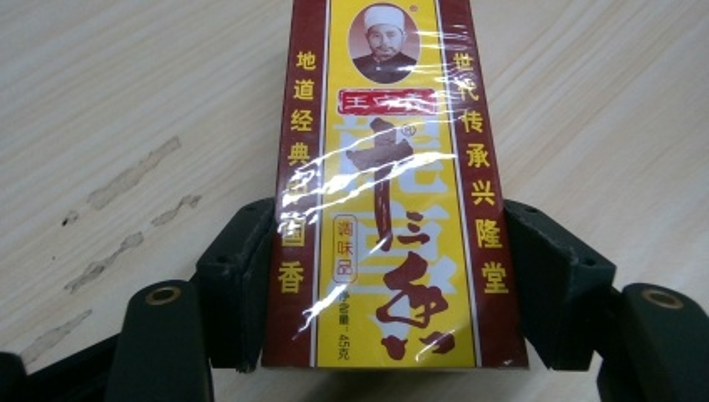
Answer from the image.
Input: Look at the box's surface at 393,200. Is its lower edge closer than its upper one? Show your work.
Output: Normal (right, down, forward): (0.00, -0.38, -0.93)
Result: Yes.
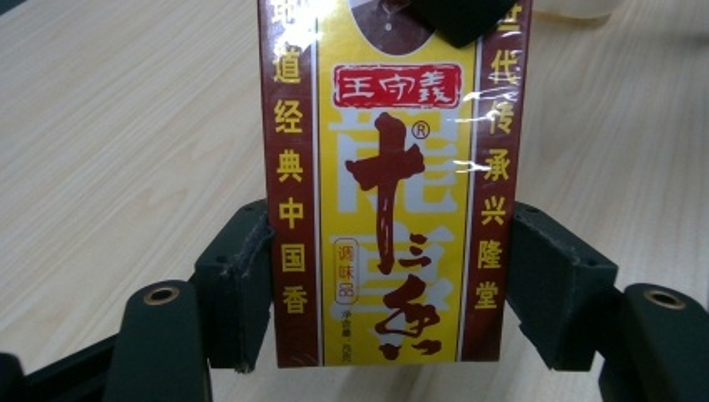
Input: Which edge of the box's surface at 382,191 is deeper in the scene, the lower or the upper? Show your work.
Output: Normal (right, down, forward): (0.00, 0.19, -0.98)
Result: The lower edge.
